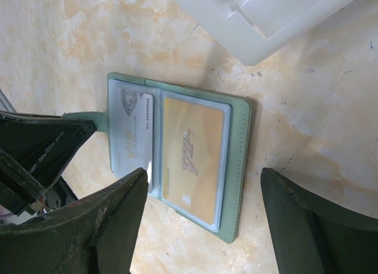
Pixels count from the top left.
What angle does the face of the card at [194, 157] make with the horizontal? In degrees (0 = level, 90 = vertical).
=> 2 deg.
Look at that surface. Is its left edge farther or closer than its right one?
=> Farther.
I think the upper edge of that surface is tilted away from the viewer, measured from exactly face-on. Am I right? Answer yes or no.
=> No.
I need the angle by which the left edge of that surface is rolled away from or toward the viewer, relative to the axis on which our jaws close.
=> Away from the viewer by 36 deg.
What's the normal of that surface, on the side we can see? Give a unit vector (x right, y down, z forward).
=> [-0.66, 0.19, -0.73]
